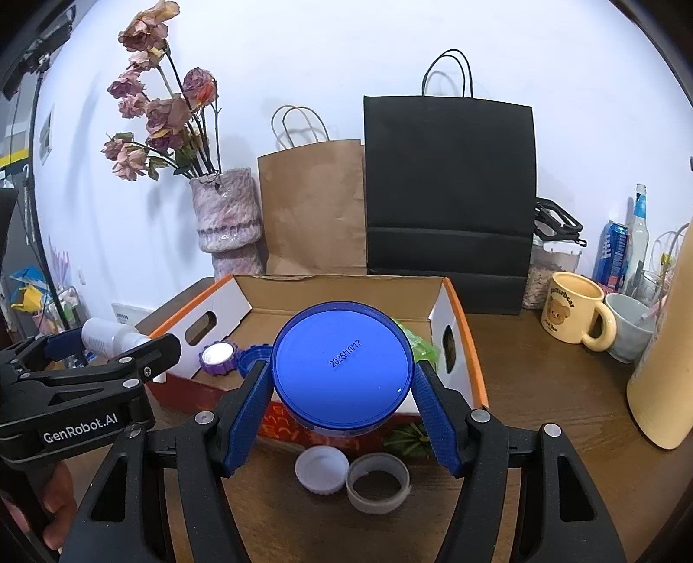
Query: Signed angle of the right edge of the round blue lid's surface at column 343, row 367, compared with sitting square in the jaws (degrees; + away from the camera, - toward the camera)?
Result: 2
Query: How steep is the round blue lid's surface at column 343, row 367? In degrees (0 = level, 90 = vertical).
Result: 25°
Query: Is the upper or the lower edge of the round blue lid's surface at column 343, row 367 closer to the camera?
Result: lower
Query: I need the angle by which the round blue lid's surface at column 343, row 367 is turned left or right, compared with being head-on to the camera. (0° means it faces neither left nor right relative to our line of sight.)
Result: 2° right
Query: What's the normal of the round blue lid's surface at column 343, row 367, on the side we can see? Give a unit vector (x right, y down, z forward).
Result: (0.04, -0.67, -0.74)
